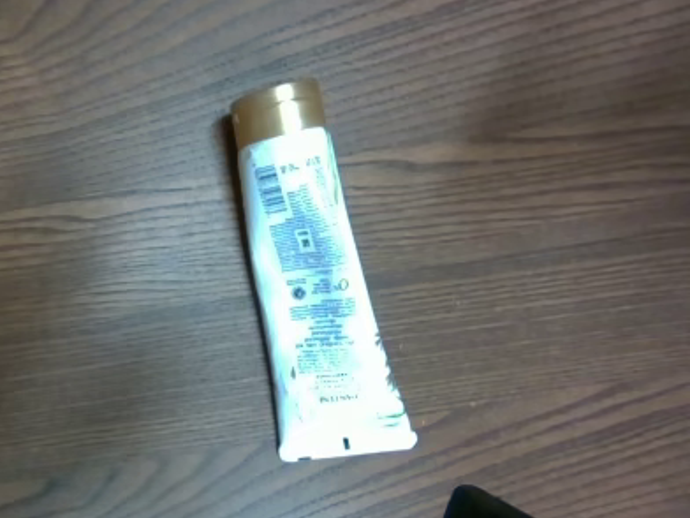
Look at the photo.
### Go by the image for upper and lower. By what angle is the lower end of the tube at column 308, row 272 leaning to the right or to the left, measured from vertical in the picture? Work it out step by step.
Ends: lower column 349, row 455; upper column 267, row 89
Result: 13 degrees to the right

